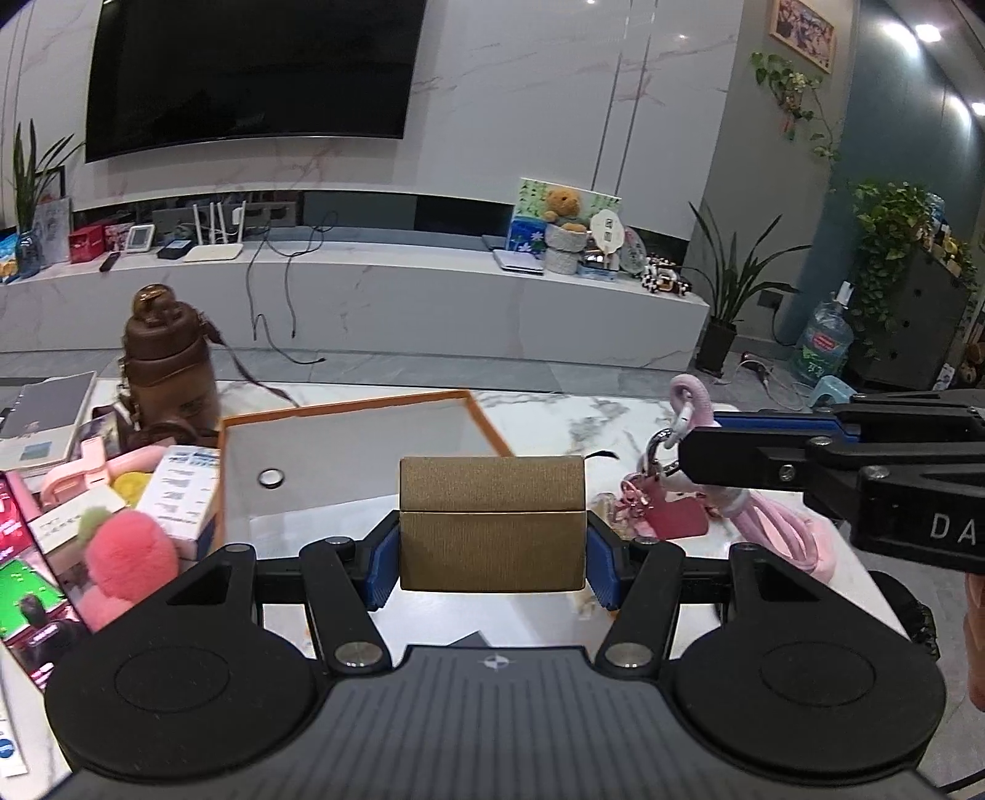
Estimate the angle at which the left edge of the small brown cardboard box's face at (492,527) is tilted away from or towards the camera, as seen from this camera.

Away from the camera by 1°.

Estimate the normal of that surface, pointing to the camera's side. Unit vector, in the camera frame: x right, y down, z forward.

(-0.01, -0.20, -0.98)

